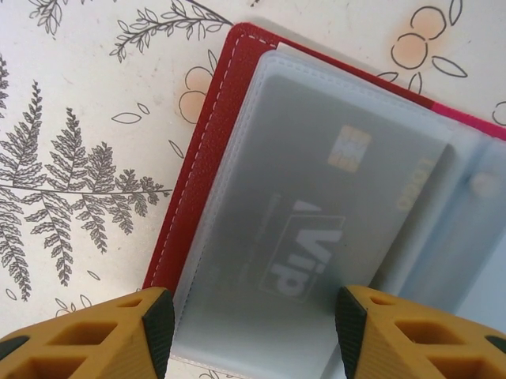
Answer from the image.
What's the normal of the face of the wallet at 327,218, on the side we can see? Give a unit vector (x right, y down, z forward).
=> (-0.09, 0.22, -0.97)
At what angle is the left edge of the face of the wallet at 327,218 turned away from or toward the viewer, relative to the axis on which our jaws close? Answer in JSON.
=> {"direction": "away", "degrees": 5}
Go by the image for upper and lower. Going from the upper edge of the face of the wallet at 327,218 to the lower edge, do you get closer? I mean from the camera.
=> no
